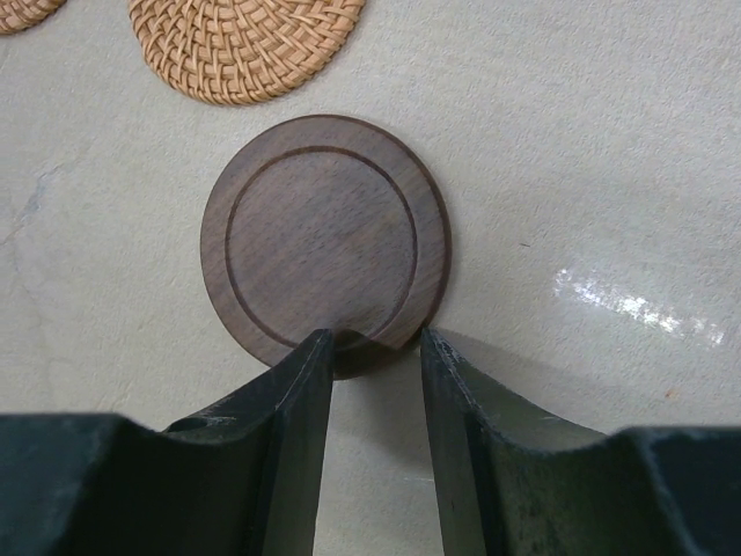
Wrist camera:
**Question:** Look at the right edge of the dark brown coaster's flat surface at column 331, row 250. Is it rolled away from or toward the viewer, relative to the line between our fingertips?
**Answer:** toward the viewer

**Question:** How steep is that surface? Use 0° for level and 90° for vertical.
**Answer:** 0°

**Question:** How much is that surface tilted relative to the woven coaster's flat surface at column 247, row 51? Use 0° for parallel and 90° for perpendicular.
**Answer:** 1°

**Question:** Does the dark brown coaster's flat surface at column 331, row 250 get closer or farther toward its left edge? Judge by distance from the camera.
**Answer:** farther

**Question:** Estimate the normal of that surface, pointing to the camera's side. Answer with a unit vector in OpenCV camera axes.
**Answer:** [-0.27, 0.04, -0.96]

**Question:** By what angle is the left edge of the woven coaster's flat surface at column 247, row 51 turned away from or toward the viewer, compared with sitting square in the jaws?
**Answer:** 15° away from the viewer

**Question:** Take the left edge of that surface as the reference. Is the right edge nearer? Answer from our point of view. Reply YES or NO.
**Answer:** YES

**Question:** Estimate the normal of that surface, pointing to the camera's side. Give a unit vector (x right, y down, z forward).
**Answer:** [-0.28, 0.04, -0.96]

